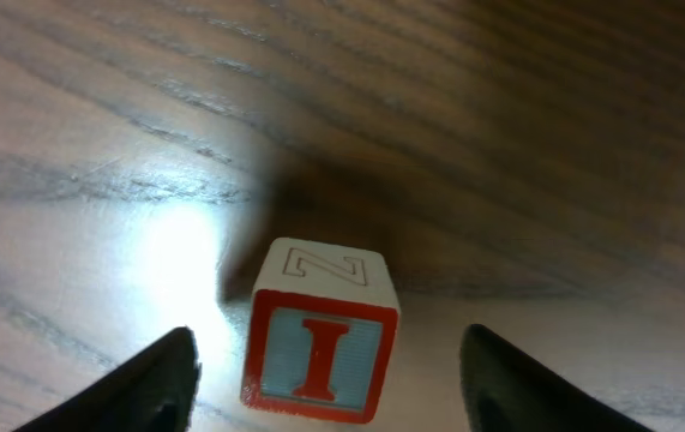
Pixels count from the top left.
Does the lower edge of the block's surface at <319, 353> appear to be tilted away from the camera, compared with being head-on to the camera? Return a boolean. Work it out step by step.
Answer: Normal (right, down, forward): [0.03, 0.25, -0.97]
Result: true
